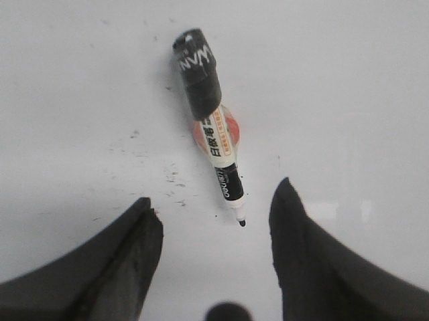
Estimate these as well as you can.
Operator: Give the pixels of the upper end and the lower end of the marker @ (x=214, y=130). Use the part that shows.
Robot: (x=186, y=30) and (x=242, y=226)
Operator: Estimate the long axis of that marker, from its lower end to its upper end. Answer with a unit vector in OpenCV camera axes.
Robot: (-0.24, -0.79, -0.56)
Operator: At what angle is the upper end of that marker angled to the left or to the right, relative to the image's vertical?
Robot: Left by 16°.
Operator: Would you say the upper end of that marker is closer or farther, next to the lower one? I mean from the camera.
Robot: Closer.
